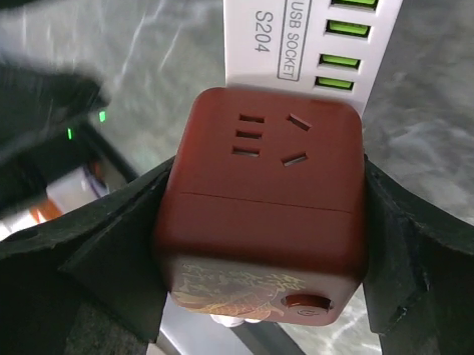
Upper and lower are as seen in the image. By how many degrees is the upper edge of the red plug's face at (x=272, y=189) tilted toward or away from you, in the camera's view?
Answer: away from me by 27 degrees
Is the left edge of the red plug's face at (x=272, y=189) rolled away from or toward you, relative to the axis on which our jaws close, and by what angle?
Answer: toward me by 3 degrees
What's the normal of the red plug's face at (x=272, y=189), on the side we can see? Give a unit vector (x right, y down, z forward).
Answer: (-0.04, -0.48, -0.88)
